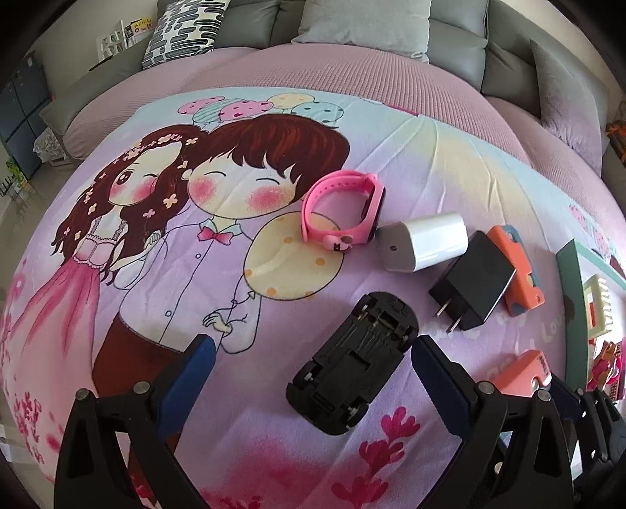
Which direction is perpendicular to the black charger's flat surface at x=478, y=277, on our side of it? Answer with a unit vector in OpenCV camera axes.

[-0.03, -0.42, -0.91]

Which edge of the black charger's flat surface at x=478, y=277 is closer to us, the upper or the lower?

Lower

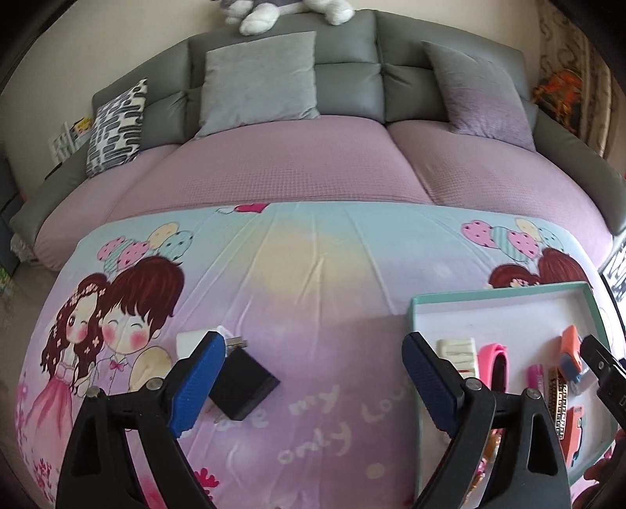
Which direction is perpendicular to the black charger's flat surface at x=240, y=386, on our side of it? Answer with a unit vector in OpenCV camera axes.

[-0.10, -0.59, -0.80]

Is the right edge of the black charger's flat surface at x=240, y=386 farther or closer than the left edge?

Closer

